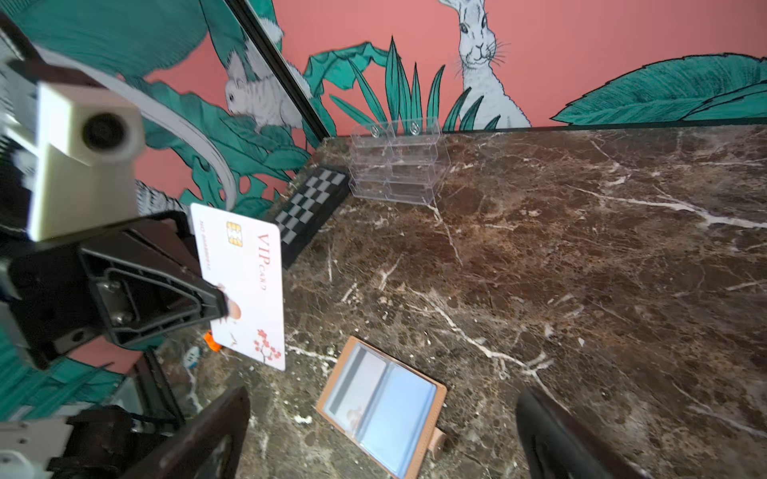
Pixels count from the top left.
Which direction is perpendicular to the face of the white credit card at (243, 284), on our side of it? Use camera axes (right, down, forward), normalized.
[-0.31, 0.33, -0.89]

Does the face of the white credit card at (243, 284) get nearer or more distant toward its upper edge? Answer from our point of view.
Nearer.

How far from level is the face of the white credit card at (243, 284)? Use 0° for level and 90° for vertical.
56 degrees.

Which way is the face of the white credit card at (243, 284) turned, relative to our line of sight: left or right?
Left.

